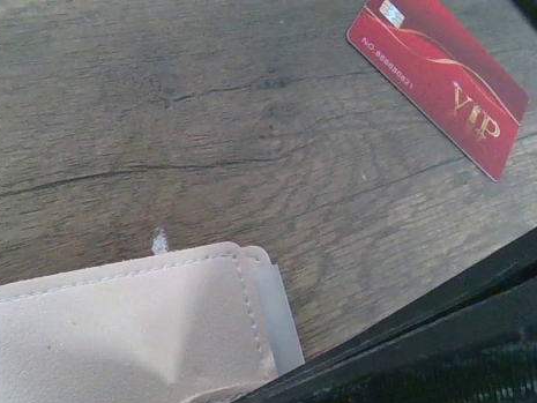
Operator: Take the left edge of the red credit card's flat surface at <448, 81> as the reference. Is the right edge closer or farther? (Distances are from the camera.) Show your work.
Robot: Normal (right, down, forward): x=0.52, y=-0.32, z=-0.79
Result: Farther.
